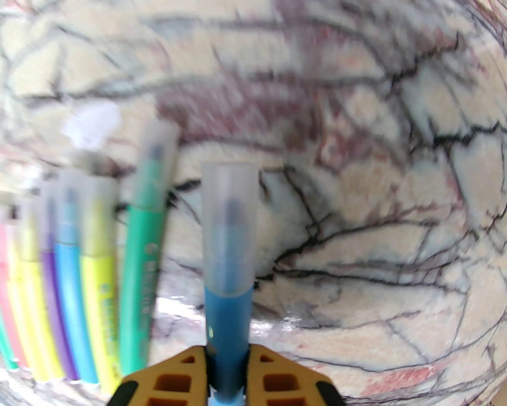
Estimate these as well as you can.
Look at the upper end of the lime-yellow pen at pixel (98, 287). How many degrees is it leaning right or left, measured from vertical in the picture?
Left by 3 degrees
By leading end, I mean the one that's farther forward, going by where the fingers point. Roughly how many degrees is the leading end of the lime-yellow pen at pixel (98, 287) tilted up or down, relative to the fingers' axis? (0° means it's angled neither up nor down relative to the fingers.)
Up by 66 degrees
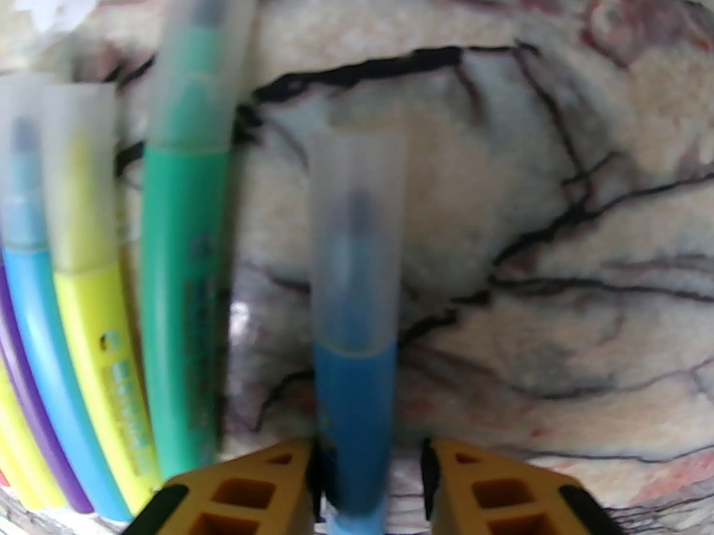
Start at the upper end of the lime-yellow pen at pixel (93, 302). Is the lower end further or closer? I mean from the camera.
Further
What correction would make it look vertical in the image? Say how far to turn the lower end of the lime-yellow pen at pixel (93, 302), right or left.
Turn it left by 9 degrees
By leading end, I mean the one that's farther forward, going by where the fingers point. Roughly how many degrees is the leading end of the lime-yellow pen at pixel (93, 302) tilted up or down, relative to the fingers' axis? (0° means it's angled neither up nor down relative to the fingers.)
Up by 73 degrees
